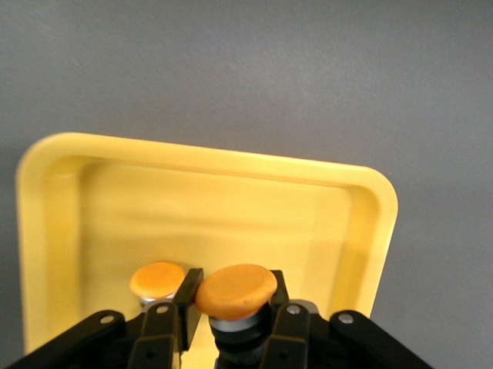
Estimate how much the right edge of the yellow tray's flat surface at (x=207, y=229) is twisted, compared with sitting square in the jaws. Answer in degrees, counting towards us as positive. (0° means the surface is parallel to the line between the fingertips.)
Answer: -7
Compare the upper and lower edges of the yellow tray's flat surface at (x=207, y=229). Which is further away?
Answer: lower
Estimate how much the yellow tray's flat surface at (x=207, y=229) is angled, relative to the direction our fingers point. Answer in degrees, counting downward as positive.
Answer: 8
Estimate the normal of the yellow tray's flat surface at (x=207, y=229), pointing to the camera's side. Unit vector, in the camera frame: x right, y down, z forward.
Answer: x=0.12, y=0.25, z=-0.96
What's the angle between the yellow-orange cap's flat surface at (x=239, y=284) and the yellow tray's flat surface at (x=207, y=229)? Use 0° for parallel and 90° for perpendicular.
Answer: 89°
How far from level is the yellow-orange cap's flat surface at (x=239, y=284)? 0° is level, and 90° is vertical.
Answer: 88°
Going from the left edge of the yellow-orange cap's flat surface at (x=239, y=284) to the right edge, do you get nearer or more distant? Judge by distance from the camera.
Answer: nearer
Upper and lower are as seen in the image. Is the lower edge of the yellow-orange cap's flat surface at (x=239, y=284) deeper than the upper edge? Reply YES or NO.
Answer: NO
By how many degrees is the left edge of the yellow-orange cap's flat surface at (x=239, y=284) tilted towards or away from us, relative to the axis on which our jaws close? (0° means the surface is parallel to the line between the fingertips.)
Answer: 8° away
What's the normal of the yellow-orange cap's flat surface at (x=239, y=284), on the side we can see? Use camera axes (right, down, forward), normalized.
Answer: x=-0.14, y=-0.95, z=-0.29
